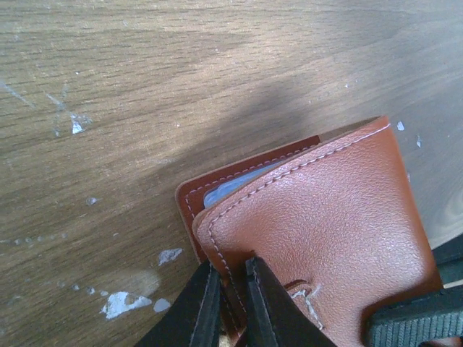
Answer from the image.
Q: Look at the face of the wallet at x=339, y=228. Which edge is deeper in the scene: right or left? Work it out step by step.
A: Normal (right, down, forward): [0.20, 0.12, -0.97]
Result: Right.
